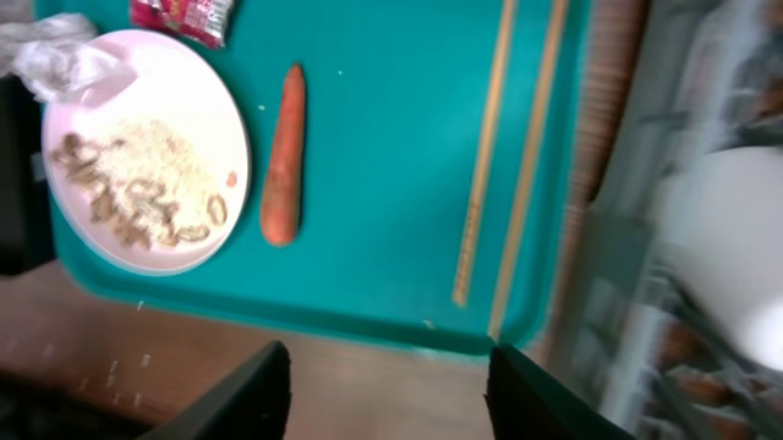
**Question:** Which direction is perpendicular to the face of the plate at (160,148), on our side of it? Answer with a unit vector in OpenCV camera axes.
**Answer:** (-0.16, 0.17, -0.97)

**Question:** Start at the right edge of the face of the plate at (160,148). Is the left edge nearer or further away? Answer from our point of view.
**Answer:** further away

